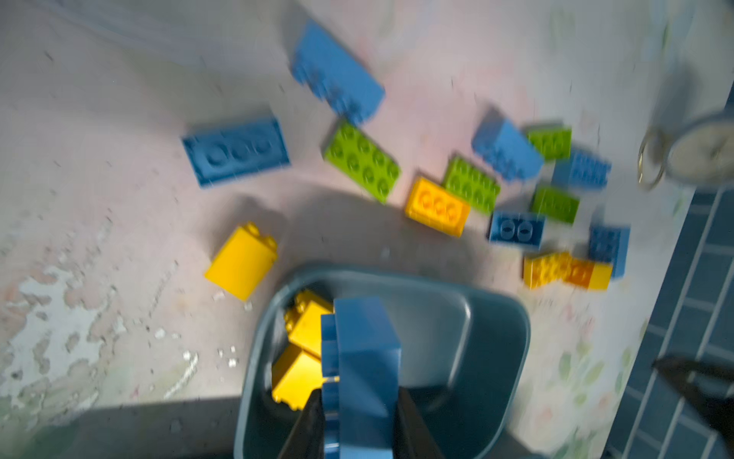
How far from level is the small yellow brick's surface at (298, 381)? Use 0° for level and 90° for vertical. 6 deg
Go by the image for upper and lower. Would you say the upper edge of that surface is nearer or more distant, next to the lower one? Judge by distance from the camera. nearer
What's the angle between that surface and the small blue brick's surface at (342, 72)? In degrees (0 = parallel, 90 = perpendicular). 6 deg
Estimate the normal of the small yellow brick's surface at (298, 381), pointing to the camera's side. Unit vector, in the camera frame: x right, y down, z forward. (0.29, 0.11, -0.95)
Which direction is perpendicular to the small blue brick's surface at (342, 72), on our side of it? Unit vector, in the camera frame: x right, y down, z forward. (0.39, 0.12, -0.91)
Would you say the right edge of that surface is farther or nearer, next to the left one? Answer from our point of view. farther
